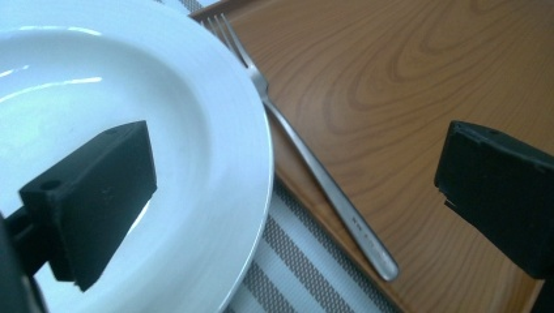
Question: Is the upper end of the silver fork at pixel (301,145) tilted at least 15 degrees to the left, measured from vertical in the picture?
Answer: yes

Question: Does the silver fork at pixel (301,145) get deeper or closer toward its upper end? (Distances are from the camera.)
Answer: deeper

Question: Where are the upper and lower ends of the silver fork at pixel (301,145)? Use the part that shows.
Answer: (212,14) and (392,279)

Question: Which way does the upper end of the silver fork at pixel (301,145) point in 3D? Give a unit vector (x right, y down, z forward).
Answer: [-0.51, -0.81, 0.29]

